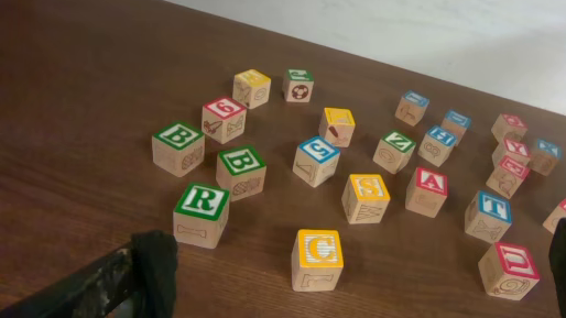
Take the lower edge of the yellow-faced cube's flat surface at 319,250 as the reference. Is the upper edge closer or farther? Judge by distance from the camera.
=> farther
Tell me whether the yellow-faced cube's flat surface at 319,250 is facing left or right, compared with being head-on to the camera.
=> right
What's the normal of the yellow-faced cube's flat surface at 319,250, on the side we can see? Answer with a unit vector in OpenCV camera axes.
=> [0.13, -0.73, -0.67]
